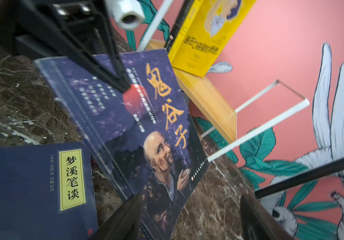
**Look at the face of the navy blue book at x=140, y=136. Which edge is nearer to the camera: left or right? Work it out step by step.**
Normal (right, down, forward): (0.73, -0.17, -0.67)
Result: left

